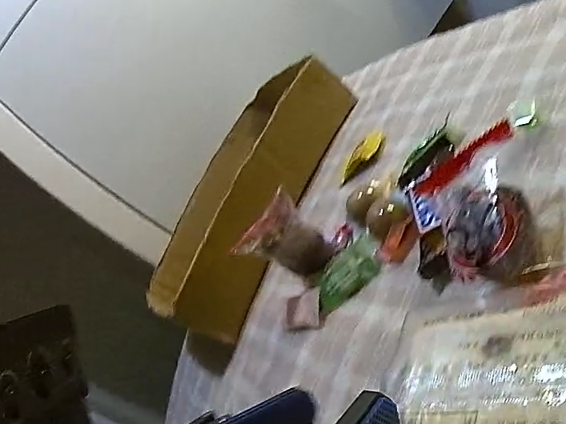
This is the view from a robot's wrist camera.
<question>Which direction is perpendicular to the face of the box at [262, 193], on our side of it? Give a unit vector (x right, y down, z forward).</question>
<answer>x=0.45, y=-0.01, z=-0.89</answer>
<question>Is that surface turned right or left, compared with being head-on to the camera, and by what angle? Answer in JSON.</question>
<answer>{"direction": "right", "degrees": 24}</answer>
